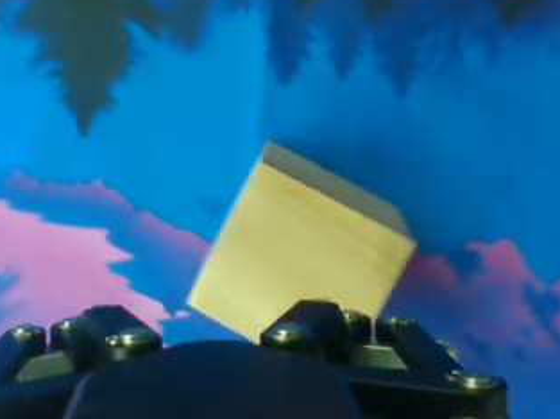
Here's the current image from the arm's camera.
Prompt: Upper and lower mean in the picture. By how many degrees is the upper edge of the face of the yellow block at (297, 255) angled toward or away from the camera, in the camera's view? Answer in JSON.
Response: {"direction": "toward", "degrees": 15}

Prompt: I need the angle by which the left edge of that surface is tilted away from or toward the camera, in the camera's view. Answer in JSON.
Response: {"direction": "away", "degrees": 2}

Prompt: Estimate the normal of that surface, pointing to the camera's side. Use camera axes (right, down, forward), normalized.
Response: x=-0.06, y=0.21, z=-0.98

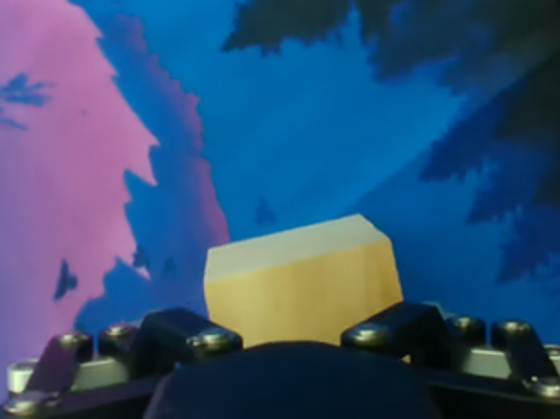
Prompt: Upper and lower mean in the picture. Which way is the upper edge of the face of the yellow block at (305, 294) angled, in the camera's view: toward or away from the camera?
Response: Toward

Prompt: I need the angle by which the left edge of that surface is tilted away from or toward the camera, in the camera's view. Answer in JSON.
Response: {"direction": "toward", "degrees": 8}

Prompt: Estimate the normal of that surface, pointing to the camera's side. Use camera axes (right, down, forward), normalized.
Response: x=0.10, y=0.09, z=-0.99

